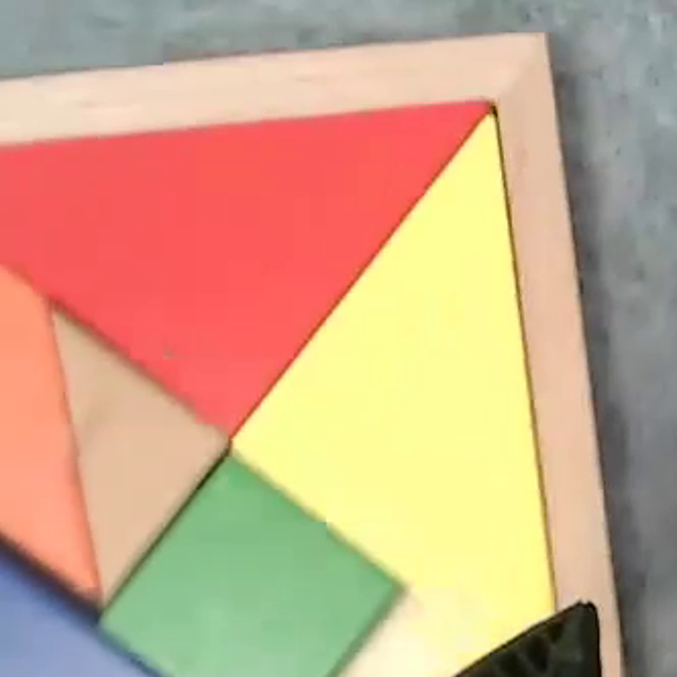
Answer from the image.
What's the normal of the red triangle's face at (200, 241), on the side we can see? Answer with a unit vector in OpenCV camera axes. x=-0.27, y=-0.10, z=-0.96
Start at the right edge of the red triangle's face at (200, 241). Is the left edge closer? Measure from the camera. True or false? false
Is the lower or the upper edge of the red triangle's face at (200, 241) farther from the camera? upper
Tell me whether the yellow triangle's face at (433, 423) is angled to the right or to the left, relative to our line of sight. left
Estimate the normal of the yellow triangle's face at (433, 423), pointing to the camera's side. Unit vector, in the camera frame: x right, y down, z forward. x=-0.27, y=-0.10, z=-0.96
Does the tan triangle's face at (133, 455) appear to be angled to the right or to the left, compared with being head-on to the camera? left
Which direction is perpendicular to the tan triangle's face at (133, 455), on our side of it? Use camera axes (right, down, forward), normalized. x=-0.29, y=-0.07, z=-0.95
